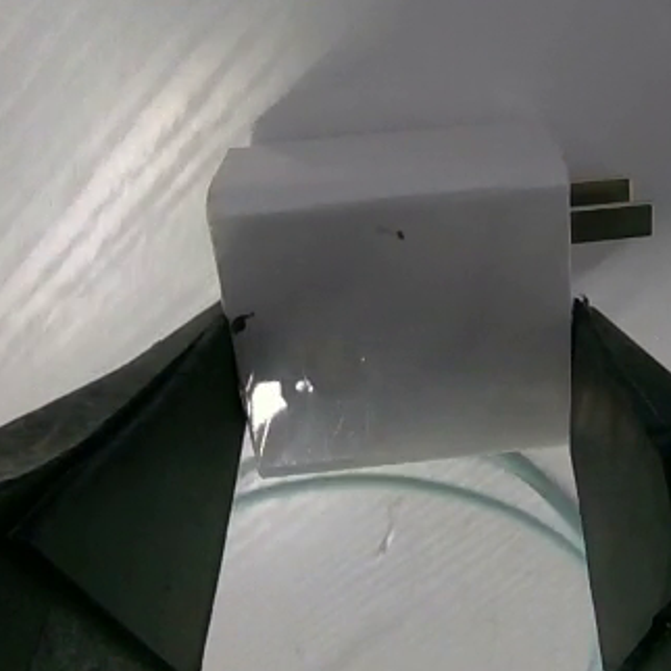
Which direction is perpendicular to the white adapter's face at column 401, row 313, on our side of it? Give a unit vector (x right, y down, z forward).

(-0.08, 0.51, -0.86)

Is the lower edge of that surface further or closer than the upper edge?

further

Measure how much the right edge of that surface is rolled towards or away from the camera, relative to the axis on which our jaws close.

2° away

